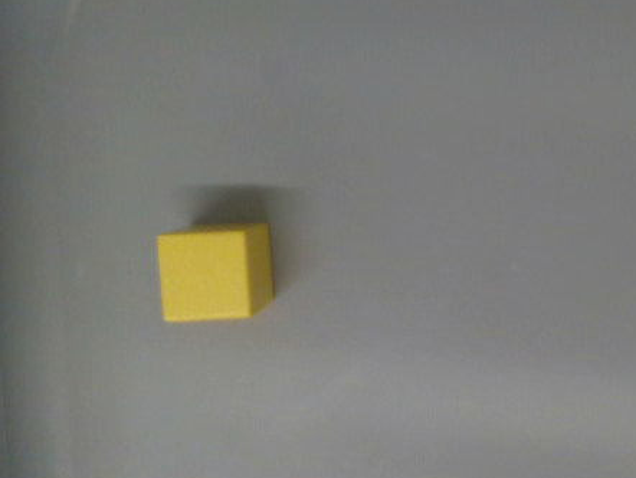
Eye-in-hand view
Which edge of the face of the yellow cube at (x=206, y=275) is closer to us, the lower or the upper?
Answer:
upper
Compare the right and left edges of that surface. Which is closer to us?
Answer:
right
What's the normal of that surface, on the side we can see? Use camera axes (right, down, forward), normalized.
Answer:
x=-0.15, y=0.10, z=-0.98
